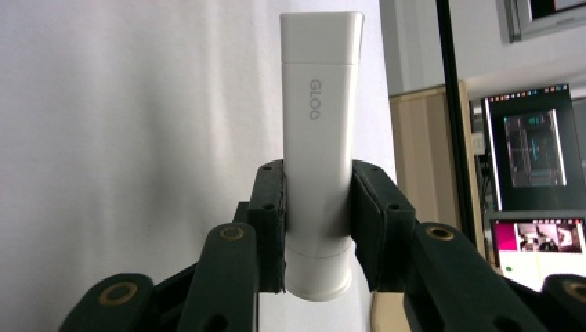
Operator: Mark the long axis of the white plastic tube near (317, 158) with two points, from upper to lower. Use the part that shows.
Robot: (320, 12) and (314, 300)
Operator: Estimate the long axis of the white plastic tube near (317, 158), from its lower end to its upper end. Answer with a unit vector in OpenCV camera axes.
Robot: [-0.01, -0.95, -0.32]
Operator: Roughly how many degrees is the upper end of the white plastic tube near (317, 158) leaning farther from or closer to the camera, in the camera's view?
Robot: Closer to the camera by 21 degrees
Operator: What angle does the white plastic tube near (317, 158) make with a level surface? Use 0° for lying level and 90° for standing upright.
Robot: 15 degrees
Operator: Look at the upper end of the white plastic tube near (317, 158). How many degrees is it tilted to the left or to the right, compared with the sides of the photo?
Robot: To the right by 1 degree
